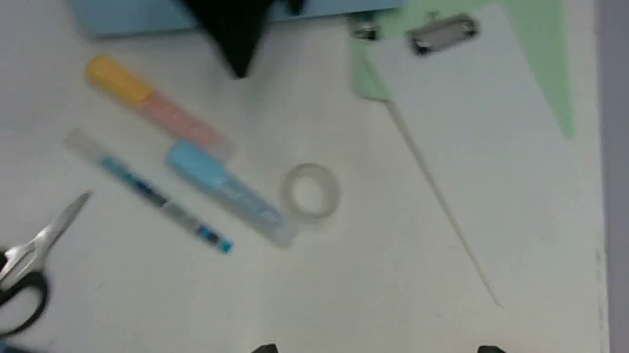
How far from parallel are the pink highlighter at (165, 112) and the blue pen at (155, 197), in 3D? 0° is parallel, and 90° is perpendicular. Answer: 10°
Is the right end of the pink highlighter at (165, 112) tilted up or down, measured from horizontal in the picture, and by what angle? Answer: 33° down
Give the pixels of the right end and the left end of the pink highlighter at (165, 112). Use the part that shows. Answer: (230, 154) and (88, 63)
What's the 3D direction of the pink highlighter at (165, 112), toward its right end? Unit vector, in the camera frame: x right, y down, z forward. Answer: [0.82, 0.54, 0.17]
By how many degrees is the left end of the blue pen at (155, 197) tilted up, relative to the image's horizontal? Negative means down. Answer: 37
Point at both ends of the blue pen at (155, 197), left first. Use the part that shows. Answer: (69, 133) and (228, 251)
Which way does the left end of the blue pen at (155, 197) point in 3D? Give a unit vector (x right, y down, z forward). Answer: [-0.77, -0.64, -0.05]
